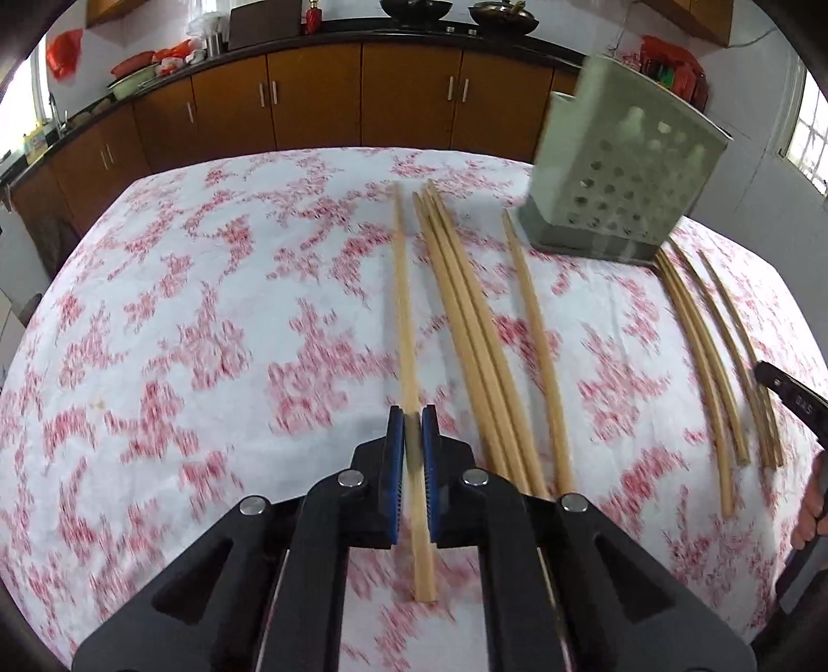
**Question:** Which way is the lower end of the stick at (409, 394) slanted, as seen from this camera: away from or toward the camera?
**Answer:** toward

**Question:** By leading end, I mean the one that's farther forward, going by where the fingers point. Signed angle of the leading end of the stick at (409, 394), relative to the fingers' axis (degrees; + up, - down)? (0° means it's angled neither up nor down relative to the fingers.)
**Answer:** 39

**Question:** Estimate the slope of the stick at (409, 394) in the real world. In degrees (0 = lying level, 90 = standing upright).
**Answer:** 1°

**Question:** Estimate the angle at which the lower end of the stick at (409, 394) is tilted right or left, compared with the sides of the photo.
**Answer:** 4° right

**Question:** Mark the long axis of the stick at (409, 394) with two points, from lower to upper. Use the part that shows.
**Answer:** (425, 602) and (395, 183)

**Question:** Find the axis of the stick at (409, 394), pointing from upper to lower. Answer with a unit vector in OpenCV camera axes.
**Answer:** (0.07, 0.81, -0.58)

